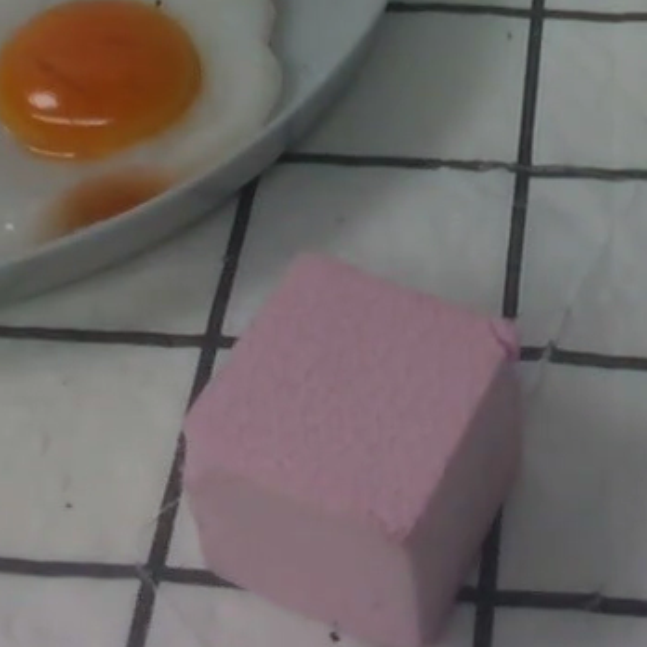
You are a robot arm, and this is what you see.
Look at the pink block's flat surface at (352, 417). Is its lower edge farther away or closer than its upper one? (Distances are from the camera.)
Closer.
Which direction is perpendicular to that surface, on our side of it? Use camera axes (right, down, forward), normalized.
[-0.12, -0.56, -0.82]
